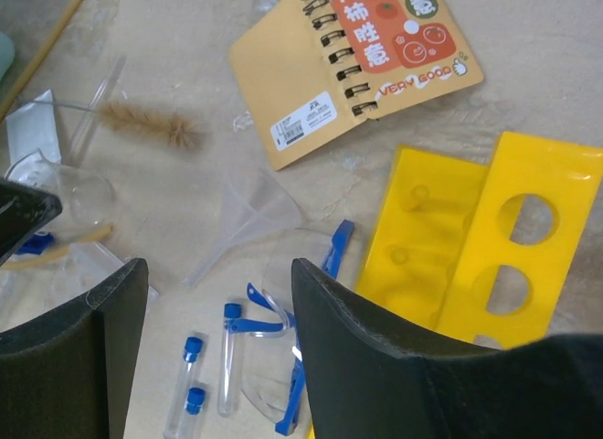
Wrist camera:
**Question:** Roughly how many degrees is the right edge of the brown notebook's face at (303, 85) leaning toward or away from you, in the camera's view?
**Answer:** 29 deg toward me

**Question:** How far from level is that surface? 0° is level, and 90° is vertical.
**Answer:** 23 deg

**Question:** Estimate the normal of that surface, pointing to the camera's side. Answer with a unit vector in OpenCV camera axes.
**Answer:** x=-0.49, y=0.13, z=-0.86

